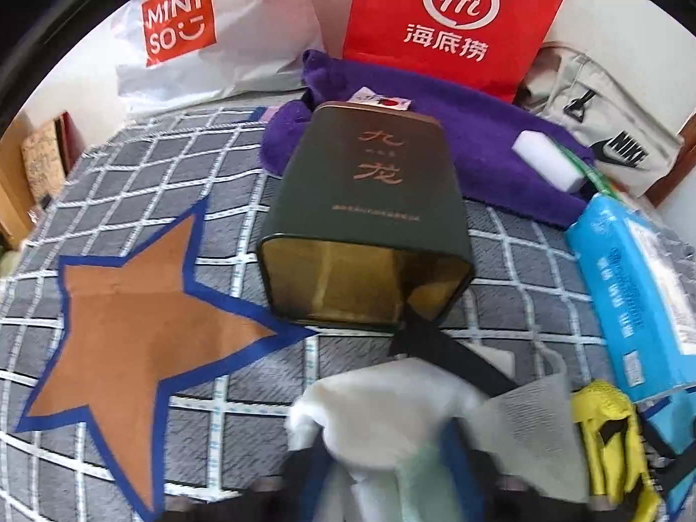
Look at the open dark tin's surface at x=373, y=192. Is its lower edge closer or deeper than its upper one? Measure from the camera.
Closer
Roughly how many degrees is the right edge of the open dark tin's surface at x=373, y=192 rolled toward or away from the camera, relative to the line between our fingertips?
Away from the camera by 11 deg
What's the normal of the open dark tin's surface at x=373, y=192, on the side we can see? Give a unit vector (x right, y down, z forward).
(0.09, -0.61, -0.79)
